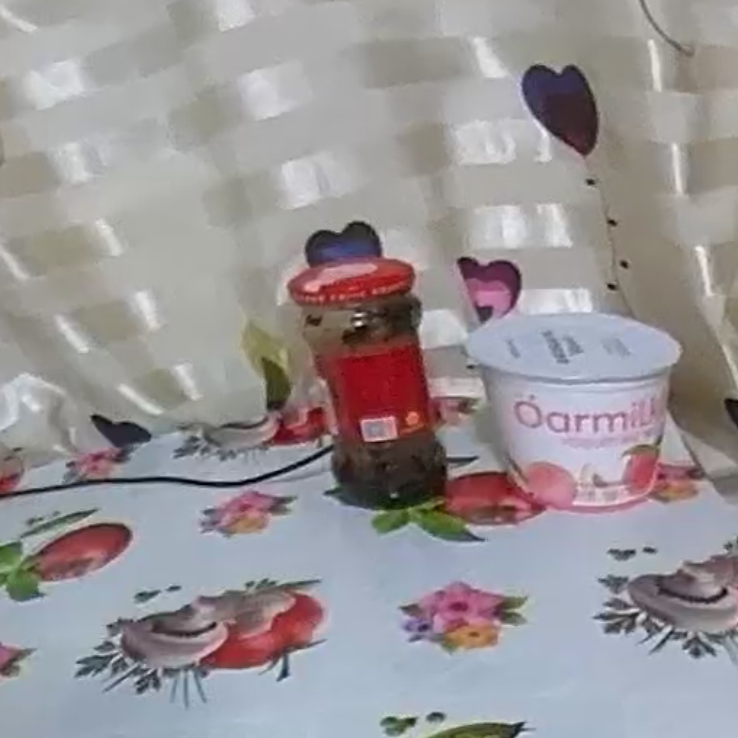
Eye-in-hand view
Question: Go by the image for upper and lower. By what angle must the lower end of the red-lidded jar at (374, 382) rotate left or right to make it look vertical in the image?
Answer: turn it left by 10°

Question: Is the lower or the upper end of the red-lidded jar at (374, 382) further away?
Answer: lower

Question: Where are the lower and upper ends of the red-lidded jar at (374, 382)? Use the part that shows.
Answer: (395, 506) and (349, 259)

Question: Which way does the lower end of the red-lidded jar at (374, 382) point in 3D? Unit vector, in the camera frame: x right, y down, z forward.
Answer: [0.14, 0.93, 0.34]

